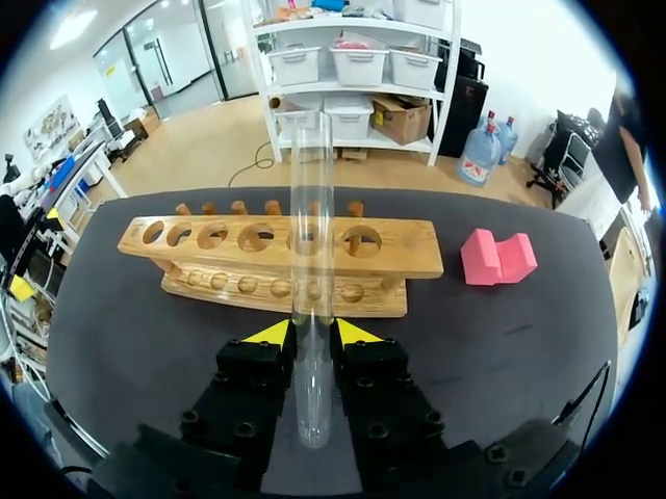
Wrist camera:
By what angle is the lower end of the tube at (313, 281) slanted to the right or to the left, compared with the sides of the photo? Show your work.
Ends: lower (315, 448); upper (313, 111)
Result: 0 deg
